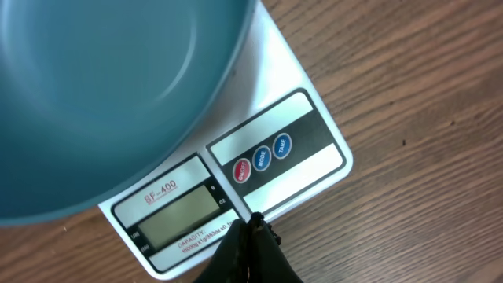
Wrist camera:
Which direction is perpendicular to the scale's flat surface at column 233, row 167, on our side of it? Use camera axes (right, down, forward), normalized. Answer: [0.00, 0.13, -0.99]
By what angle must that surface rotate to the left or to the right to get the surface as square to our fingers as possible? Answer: 0 degrees
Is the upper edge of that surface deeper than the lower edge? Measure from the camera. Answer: No
